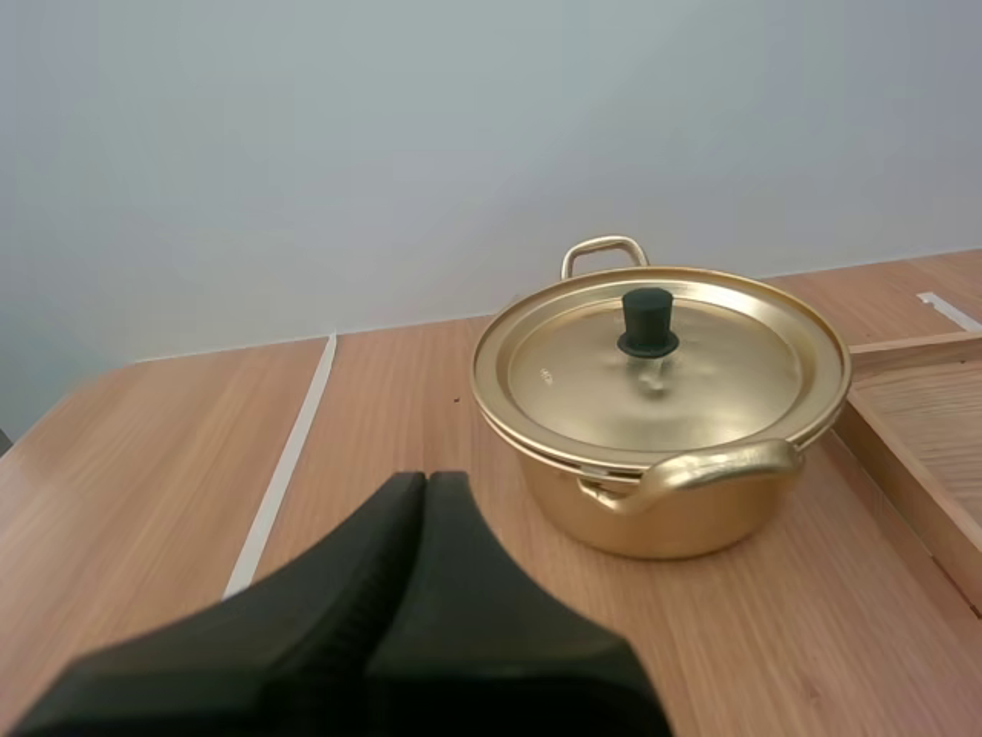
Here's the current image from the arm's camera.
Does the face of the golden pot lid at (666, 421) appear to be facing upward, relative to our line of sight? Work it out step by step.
Normal (right, down, forward): x=-0.16, y=-0.83, z=-0.54
Result: Yep
